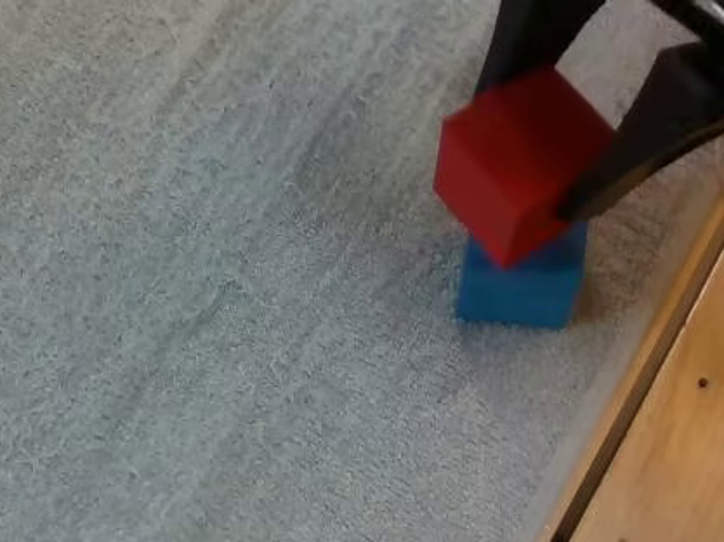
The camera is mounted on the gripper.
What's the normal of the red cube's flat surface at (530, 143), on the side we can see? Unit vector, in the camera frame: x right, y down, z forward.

[-0.02, -0.38, -0.93]

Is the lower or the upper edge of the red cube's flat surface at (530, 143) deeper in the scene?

the upper edge

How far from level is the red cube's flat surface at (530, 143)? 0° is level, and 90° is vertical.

7°

